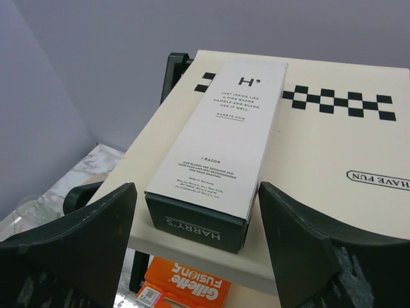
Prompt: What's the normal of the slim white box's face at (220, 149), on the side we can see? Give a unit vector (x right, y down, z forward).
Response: x=-0.06, y=-0.68, z=-0.73

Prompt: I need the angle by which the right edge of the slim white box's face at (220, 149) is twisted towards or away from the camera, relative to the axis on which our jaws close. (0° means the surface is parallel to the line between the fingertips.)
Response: 3 degrees towards the camera

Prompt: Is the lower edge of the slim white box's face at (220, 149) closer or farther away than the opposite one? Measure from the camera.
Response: closer

